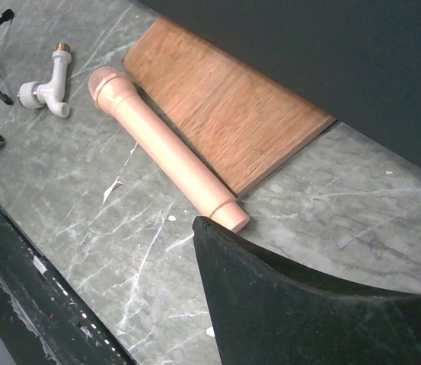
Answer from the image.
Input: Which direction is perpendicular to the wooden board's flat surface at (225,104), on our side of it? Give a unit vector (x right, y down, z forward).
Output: [-0.35, -0.21, -0.91]
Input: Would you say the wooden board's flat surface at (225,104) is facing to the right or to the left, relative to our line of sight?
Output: To the left
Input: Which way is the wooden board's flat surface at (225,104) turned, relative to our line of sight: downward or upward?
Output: Upward
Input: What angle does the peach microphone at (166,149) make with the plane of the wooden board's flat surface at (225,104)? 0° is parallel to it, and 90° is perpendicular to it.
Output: 5 degrees
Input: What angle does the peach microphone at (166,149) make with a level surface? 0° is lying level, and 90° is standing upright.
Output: 4 degrees
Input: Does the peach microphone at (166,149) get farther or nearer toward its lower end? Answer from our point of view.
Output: Nearer
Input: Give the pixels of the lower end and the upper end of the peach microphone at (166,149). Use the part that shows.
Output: (240,228) and (93,72)
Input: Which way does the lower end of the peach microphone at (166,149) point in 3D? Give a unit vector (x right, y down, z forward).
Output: [0.64, 0.69, -0.32]
